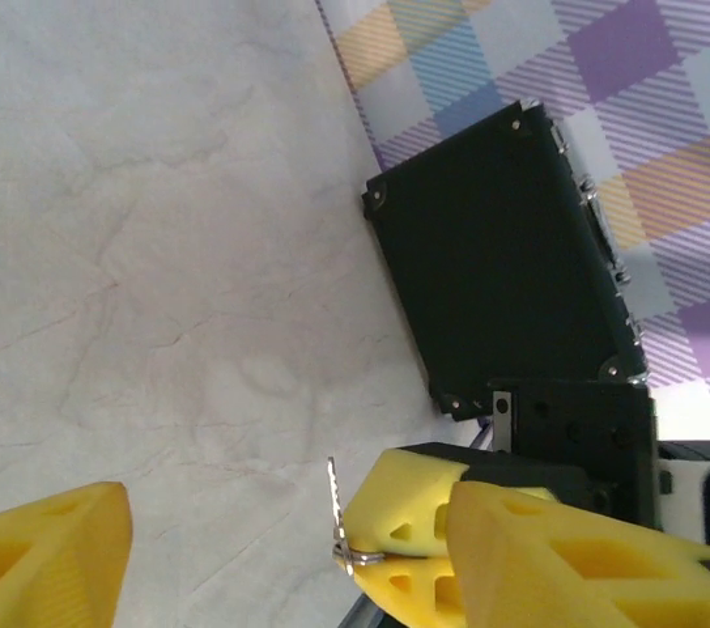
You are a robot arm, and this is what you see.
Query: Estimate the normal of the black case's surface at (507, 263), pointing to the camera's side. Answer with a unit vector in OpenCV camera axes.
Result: x=-0.49, y=0.19, z=-0.85
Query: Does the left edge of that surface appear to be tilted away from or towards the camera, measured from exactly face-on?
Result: away
